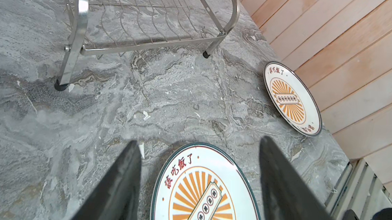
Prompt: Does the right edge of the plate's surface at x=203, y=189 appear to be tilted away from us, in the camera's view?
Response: Yes.

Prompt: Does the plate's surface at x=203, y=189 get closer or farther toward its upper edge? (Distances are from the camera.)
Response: Farther.

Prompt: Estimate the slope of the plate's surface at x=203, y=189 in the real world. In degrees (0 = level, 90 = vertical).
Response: 5 deg.

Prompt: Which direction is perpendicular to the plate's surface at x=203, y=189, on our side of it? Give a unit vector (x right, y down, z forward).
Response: x=0.58, y=-0.35, z=-0.74

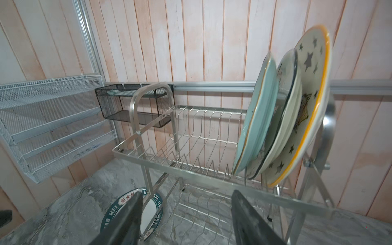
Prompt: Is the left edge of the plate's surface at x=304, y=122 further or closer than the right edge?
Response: Further.

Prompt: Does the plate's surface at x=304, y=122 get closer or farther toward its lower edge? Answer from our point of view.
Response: Closer.

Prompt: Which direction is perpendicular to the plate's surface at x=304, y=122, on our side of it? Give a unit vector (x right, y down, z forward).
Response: x=-0.95, y=-0.28, z=0.12

